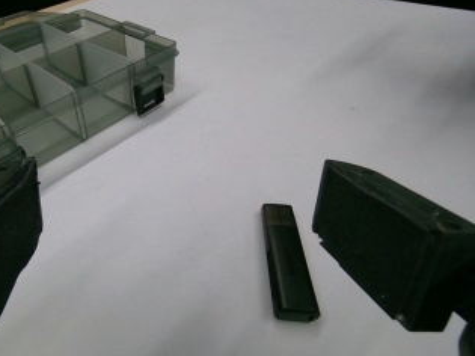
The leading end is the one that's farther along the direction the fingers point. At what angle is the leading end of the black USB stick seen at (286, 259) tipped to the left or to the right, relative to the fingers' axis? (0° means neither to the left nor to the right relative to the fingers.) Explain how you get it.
Ends: upper (275, 202); lower (299, 322)
Axis, lower to upper (right, down, forward): x=-0.07, y=-0.69, z=0.72
Fingers: x=-0.23, y=-0.31, z=0.92
Result: 7° to the right

